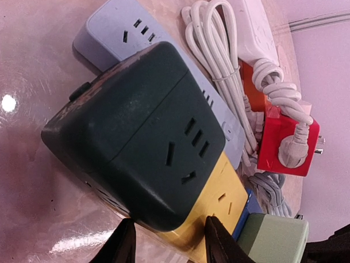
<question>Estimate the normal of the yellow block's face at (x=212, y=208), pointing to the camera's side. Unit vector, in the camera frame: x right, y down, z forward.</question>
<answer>[0.67, -0.02, -0.74]</answer>
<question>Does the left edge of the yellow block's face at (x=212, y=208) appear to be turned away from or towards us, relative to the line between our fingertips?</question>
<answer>towards</answer>
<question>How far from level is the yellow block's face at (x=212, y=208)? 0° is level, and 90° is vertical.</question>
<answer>2 degrees</answer>
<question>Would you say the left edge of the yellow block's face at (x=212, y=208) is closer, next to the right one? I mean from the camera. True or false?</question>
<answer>true</answer>
